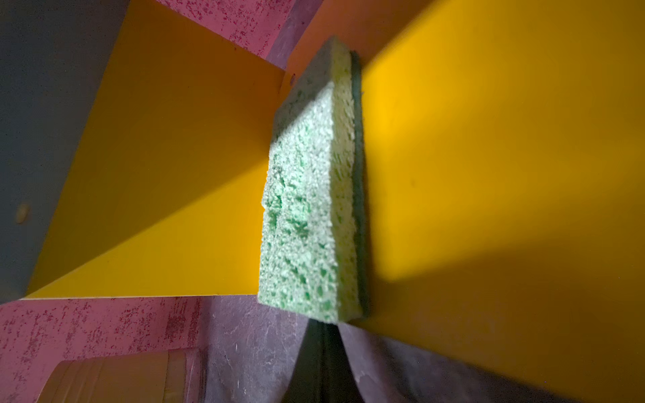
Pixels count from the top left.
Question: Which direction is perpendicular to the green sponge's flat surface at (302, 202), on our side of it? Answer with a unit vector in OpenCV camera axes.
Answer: (-0.81, -0.17, -0.55)

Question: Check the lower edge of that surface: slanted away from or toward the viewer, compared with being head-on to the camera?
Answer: Toward

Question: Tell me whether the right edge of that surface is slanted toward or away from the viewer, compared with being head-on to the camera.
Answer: Toward

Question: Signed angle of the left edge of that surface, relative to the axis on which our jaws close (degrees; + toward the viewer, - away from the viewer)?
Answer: -56

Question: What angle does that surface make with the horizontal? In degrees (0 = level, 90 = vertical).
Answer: 1 deg

